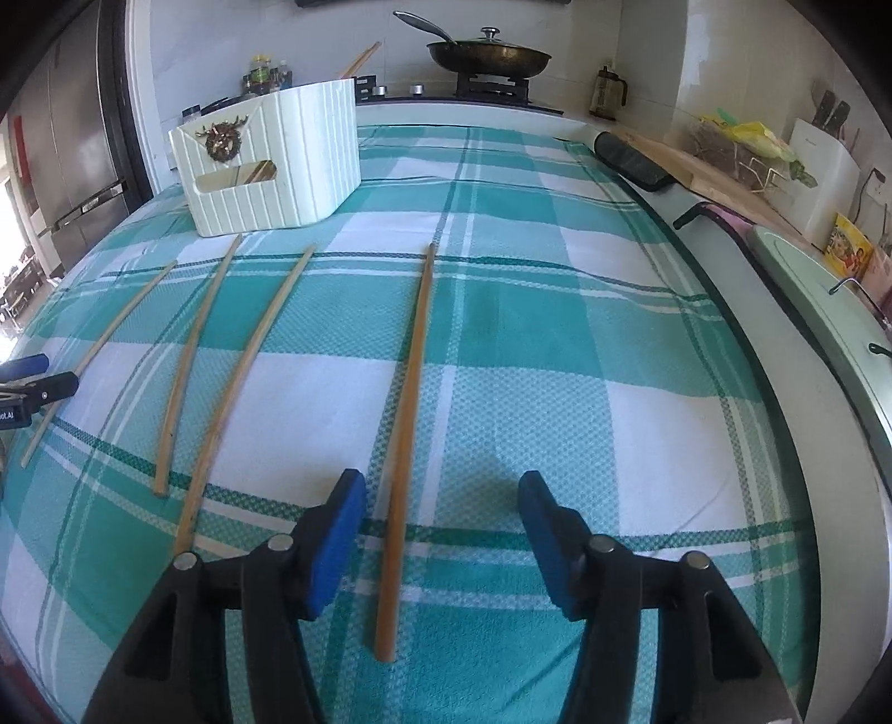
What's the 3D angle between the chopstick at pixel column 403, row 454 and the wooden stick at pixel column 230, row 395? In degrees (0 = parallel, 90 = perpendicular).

0°.

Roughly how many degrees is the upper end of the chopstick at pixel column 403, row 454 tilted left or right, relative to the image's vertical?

7° right.

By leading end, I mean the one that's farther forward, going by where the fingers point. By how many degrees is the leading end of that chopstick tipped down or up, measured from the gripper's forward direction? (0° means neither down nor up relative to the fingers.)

37° up.

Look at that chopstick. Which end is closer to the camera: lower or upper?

The lower end.

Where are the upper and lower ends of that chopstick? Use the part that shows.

column 431, row 243 and column 383, row 662

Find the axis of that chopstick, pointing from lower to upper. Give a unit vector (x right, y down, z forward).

x=0.04, y=-0.74, z=0.67

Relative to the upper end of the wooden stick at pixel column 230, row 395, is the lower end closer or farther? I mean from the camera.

Closer.

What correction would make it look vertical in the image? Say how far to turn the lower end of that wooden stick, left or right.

Turn it 23° right.

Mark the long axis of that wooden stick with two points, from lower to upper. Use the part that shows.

column 178, row 557 and column 313, row 245

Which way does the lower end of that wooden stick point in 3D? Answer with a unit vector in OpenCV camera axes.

x=-0.04, y=0.75, z=-0.66

